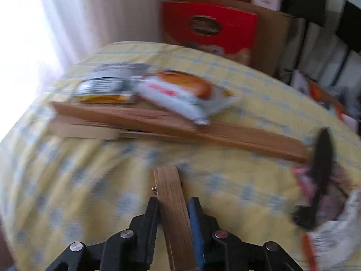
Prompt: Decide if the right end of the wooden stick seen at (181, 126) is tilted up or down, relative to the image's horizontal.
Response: Down

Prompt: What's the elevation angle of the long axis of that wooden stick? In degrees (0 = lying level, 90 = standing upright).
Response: 5 deg

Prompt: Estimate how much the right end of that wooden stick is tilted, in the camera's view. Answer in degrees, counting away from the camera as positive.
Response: -6

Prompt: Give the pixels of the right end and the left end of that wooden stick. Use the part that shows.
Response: (307, 156) and (51, 109)

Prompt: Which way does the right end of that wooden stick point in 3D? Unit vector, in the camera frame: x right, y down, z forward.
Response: (0.98, 0.18, -0.05)

